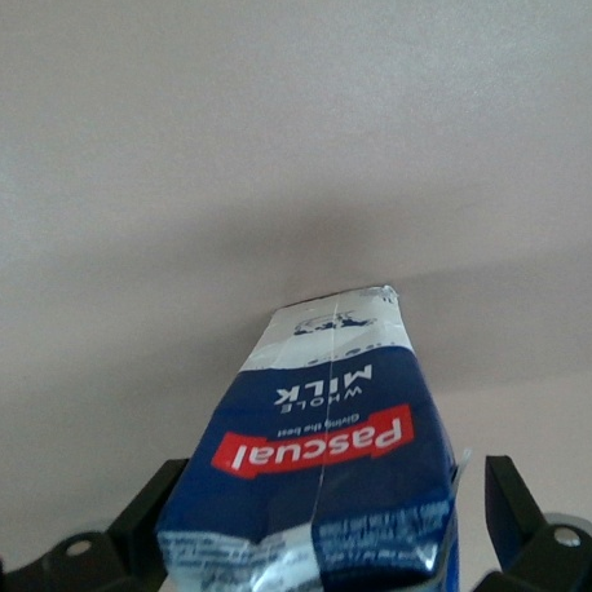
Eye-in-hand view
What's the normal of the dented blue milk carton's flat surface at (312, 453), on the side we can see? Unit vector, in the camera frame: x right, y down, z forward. [-0.19, -0.95, -0.23]
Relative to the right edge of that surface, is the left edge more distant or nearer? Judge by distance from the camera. more distant
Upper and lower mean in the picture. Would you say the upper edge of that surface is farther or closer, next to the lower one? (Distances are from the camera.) farther
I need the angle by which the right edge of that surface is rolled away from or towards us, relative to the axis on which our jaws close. 8° towards
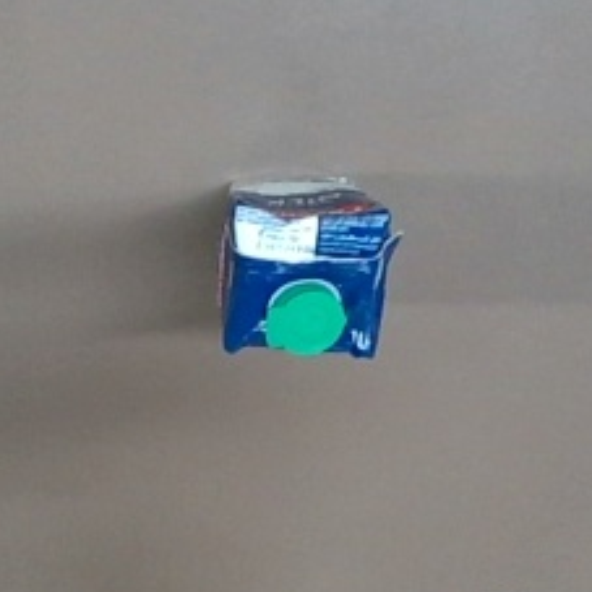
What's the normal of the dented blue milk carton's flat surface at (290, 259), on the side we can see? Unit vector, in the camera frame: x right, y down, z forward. [0.07, 0.13, -0.99]
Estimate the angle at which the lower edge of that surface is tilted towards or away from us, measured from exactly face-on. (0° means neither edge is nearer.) 5° away
